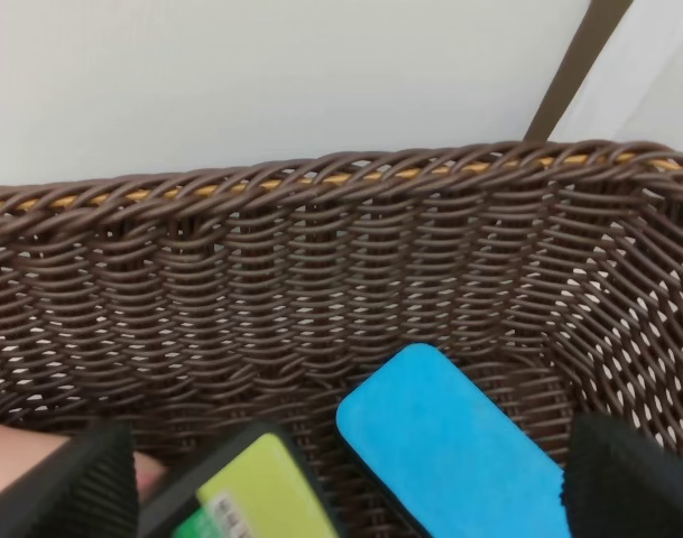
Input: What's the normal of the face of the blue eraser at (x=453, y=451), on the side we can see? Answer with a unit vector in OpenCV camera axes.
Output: x=0.06, y=-0.46, z=-0.88
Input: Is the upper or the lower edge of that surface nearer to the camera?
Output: lower
